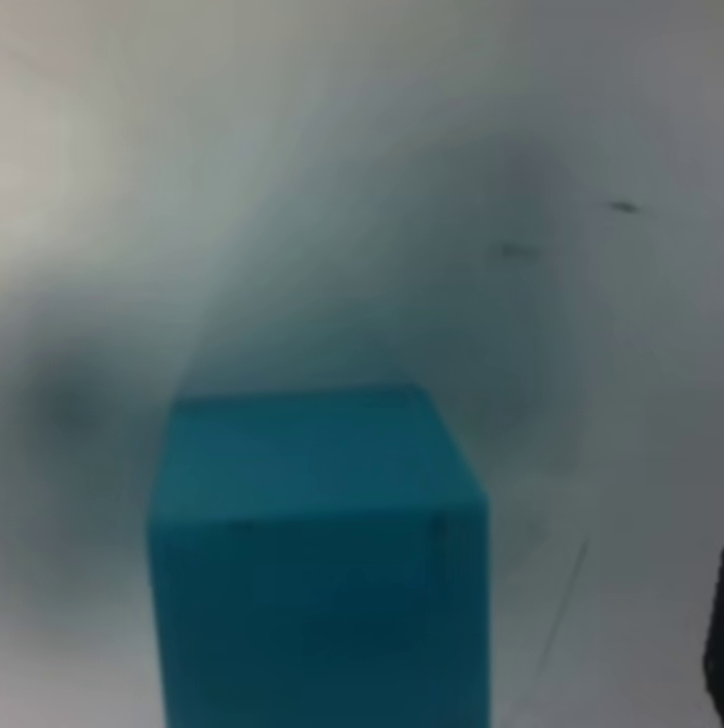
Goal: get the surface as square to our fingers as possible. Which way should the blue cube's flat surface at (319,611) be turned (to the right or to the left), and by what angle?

turn it 5 degrees left

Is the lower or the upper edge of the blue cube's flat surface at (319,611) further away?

lower

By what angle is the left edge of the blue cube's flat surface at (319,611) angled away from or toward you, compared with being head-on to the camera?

9 degrees toward

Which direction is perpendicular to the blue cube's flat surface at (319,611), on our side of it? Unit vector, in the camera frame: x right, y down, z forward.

[0.18, 0.22, -0.96]

